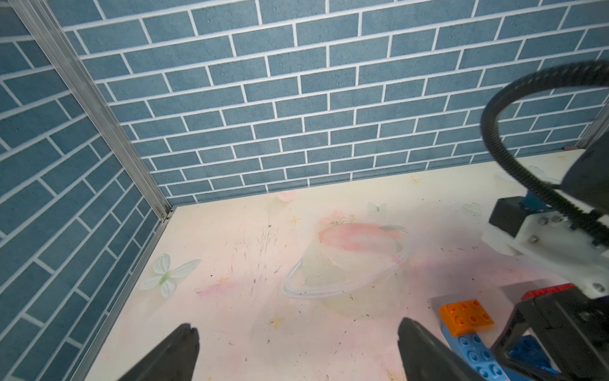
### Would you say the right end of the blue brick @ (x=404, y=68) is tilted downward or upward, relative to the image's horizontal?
Up.

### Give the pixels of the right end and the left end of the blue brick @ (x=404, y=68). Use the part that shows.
(x=458, y=59) and (x=359, y=76)

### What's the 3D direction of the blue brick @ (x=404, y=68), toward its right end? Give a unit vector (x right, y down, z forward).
(0.99, -0.13, -0.02)

